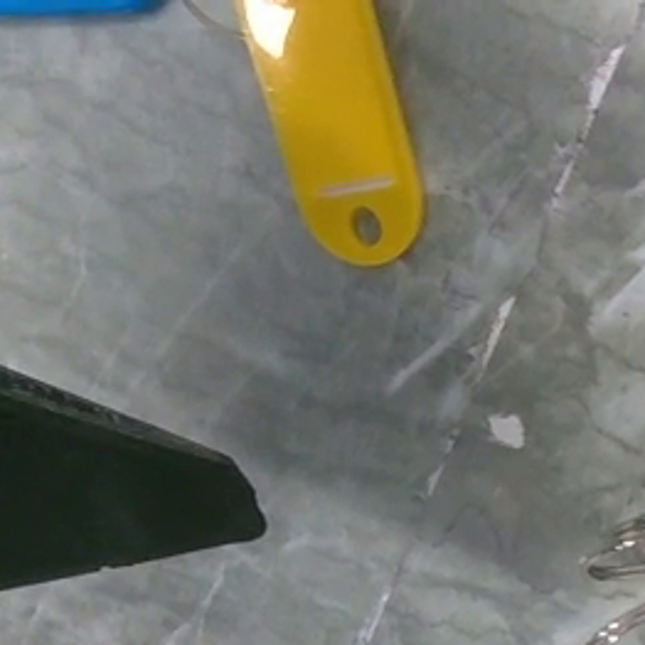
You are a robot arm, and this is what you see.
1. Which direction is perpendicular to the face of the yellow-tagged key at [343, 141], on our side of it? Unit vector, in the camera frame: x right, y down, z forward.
[-0.55, 0.27, -0.79]
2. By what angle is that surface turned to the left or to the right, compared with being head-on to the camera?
left by 32°
